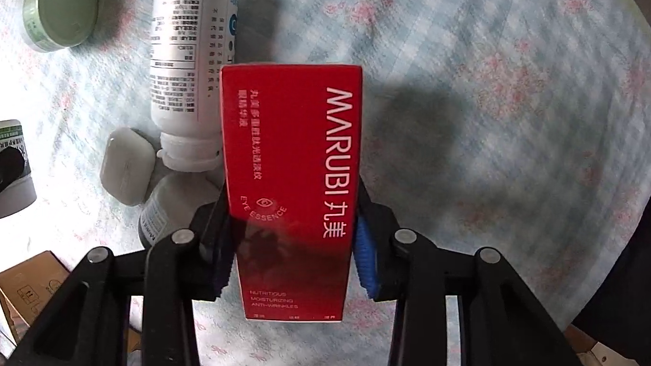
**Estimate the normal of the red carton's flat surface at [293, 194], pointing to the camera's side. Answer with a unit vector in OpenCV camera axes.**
(0.05, 0.40, -0.91)

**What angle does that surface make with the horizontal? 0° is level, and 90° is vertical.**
10 deg.

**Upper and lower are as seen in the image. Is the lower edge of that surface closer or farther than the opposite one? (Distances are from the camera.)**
Farther.

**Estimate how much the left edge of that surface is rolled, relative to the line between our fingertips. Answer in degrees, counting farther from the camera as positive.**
3

